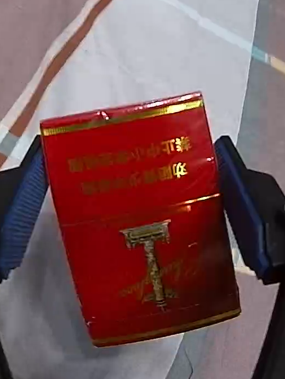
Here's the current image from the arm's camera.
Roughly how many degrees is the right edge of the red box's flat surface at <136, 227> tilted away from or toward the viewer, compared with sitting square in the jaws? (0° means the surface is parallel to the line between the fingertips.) 0°
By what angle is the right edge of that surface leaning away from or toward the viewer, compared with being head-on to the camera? 2° away
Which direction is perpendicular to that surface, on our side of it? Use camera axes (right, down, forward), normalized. [0.05, 0.04, -1.00]
